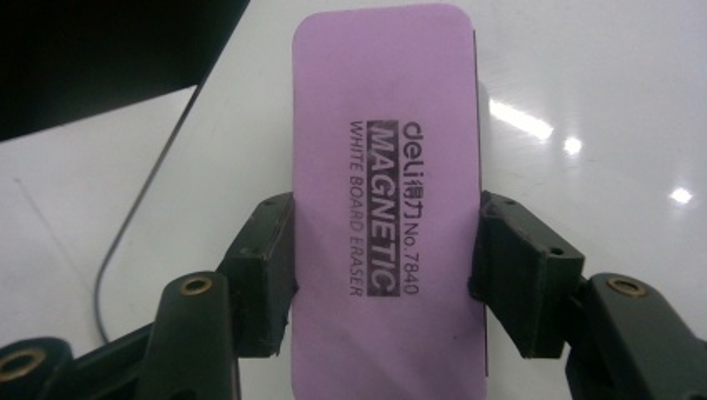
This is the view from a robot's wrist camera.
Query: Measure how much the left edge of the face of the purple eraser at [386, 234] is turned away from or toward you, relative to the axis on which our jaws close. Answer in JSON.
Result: {"direction": "away", "degrees": 6}
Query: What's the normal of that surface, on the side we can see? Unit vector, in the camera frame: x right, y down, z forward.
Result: [-0.09, 0.04, -0.99]
